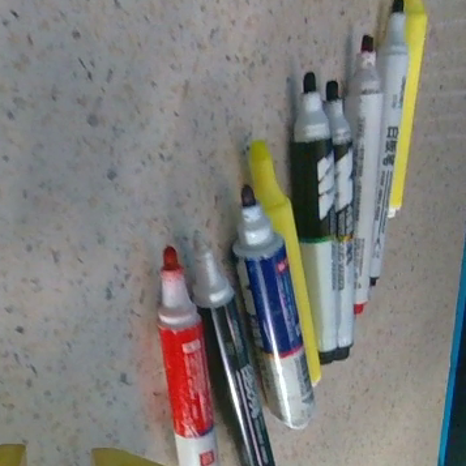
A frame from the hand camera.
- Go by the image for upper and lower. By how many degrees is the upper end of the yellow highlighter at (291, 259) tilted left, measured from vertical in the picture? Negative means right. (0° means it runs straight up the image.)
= 15
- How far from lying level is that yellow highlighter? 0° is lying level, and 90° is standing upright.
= 4°
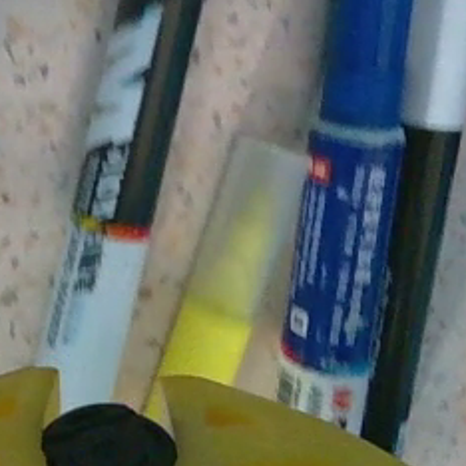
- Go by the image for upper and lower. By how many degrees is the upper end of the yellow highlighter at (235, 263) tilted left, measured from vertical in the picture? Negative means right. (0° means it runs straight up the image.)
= -20
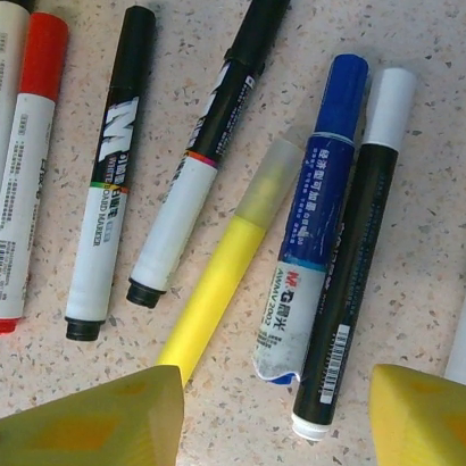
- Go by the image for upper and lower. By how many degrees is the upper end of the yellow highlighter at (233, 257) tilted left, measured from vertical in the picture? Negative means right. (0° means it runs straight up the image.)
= -28
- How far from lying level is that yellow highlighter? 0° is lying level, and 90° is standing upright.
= 1°
